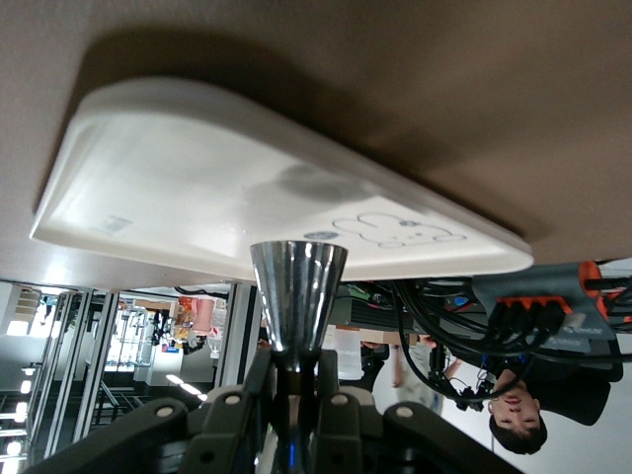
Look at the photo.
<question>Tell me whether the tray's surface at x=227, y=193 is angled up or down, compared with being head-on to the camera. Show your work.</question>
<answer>Normal (right, down, forward): (-0.10, 0.98, -0.18)
Result: down</answer>
